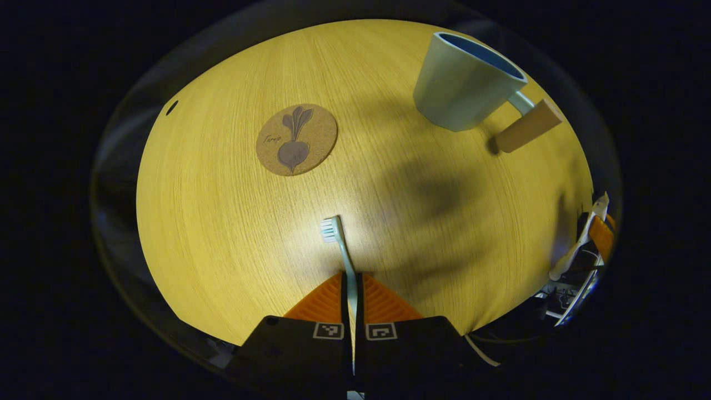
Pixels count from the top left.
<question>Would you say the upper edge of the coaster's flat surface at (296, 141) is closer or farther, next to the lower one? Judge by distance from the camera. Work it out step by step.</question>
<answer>Normal (right, down, forward): [-0.06, -0.11, -0.99]
Result: Farther.</answer>
